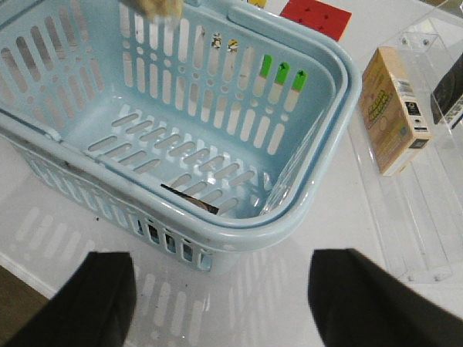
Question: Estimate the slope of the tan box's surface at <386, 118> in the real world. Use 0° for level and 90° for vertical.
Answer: 90 degrees.

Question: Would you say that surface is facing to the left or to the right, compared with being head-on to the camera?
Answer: Left.

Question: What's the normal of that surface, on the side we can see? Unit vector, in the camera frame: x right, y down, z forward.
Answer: [-0.99, -0.02, -0.16]

